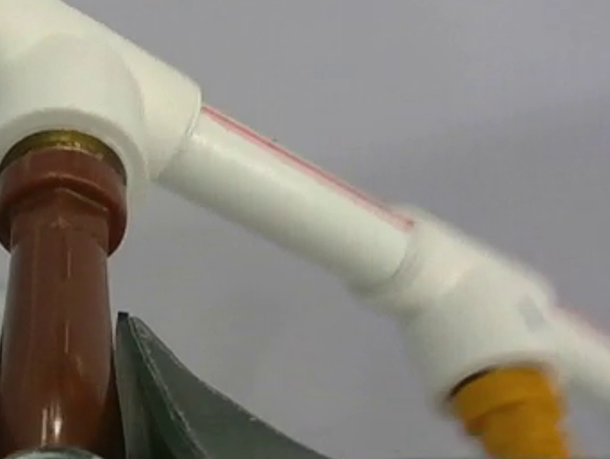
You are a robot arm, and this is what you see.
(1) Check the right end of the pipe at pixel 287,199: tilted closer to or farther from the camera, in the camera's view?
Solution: Farther.
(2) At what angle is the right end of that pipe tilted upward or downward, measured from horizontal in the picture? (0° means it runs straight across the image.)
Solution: Down by 29 degrees.
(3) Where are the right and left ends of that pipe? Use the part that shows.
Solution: 402,262 and 180,142
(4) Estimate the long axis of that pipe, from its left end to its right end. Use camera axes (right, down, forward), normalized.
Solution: x=0.70, y=0.40, z=0.59
